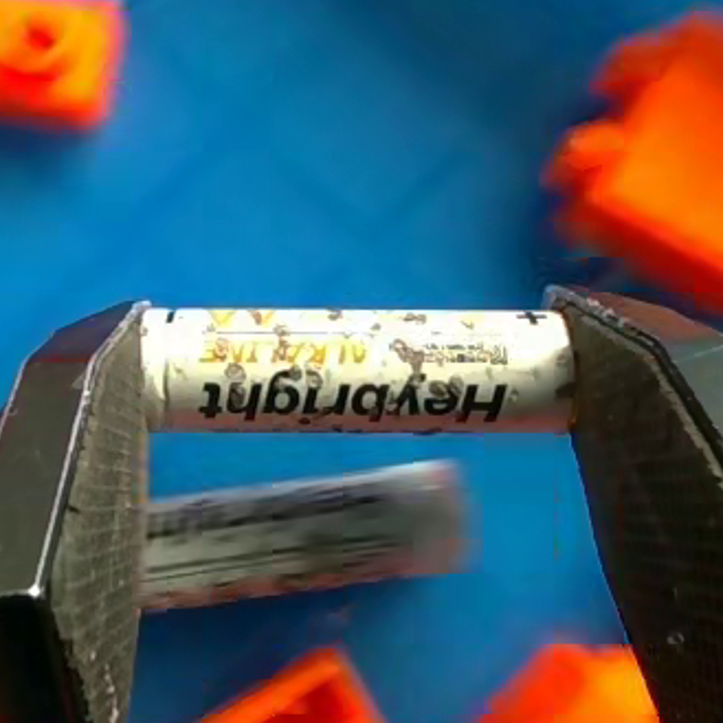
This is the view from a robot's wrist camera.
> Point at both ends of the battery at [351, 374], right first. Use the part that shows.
[572, 368] and [139, 379]
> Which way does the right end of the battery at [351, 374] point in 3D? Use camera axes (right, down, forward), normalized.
[1.00, -0.03, 0.05]
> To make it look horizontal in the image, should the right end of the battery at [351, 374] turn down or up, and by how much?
turn it 1° down
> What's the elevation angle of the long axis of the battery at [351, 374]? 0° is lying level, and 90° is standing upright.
4°
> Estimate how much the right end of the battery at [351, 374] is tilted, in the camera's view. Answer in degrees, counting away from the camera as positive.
2
